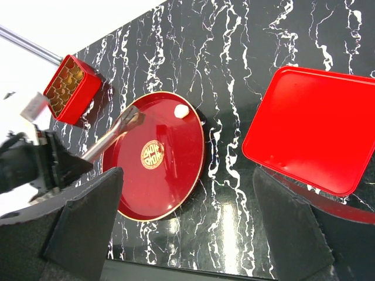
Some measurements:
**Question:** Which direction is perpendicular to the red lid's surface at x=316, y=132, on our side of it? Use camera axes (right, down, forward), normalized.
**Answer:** x=-0.52, y=-0.25, z=-0.82

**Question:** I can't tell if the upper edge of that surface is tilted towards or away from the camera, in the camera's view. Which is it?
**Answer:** Away.

